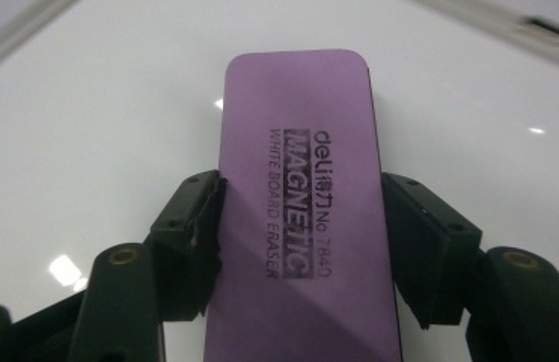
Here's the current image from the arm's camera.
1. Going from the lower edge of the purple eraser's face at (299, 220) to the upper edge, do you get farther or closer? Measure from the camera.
Farther.
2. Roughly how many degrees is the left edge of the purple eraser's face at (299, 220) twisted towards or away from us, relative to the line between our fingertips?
Away by 5 degrees.
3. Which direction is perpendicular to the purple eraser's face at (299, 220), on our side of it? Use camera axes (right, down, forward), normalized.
x=-0.04, y=-0.31, z=-0.95
